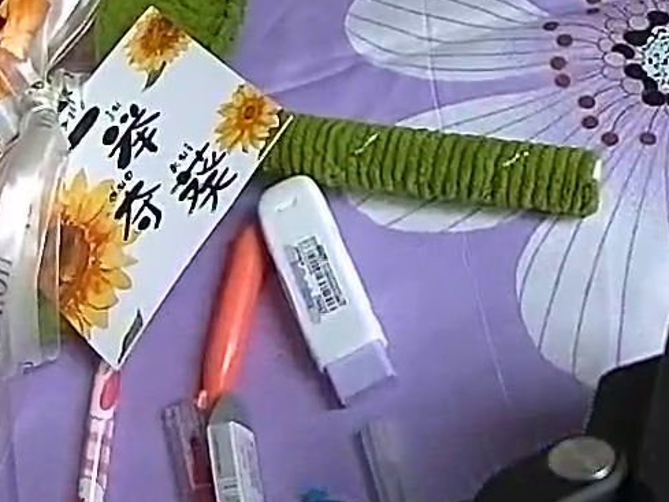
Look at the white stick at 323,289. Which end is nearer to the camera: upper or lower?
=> Lower.
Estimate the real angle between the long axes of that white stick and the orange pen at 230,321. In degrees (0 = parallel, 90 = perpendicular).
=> 37 degrees.
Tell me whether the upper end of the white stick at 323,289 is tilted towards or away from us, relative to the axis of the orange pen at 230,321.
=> Away.
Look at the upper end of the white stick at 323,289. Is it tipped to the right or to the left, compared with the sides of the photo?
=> Left.
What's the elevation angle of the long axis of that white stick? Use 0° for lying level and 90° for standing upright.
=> 6 degrees.
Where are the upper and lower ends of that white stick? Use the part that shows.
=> 283,181 and 369,395
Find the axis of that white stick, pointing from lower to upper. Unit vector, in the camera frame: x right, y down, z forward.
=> (-0.33, -0.84, 0.44)
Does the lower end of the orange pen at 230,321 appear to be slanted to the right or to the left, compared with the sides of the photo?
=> Left.
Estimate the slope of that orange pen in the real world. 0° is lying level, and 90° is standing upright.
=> 4 degrees.
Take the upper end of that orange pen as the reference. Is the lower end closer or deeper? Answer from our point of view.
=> Closer.
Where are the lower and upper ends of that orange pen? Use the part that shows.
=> 208,417 and 257,225
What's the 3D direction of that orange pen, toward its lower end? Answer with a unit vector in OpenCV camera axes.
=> (-0.27, 0.92, -0.29)
